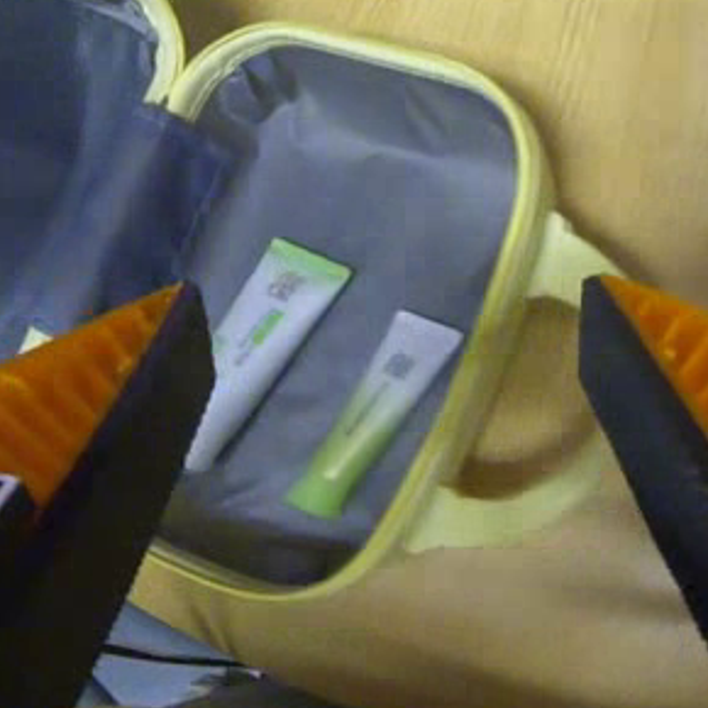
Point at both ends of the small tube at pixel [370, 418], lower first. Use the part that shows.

[305, 512] and [432, 321]

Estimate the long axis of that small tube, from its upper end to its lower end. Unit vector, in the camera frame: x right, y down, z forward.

x=-0.46, y=0.87, z=0.16

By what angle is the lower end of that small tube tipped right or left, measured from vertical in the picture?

34° left

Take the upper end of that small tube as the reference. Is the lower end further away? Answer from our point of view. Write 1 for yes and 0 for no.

1

